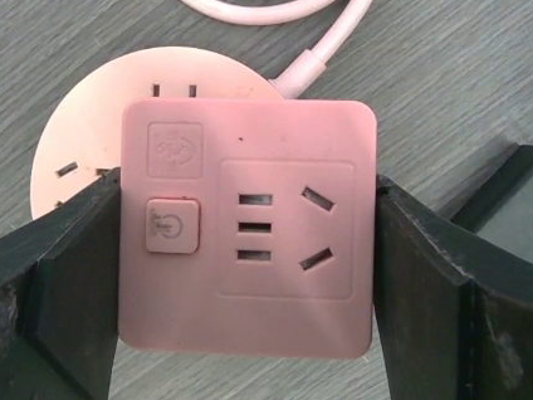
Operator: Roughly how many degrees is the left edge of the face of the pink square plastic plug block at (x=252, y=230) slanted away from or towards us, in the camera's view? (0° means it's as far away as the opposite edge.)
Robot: away by 5 deg
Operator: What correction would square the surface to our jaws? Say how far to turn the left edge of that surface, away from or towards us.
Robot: turn it towards us by 5 deg
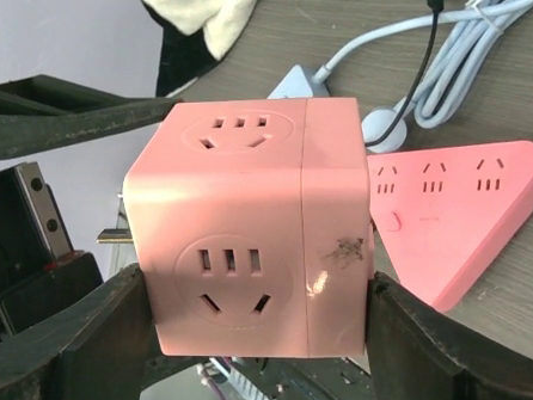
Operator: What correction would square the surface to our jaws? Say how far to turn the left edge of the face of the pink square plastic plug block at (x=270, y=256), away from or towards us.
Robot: turn it towards us by 3 deg
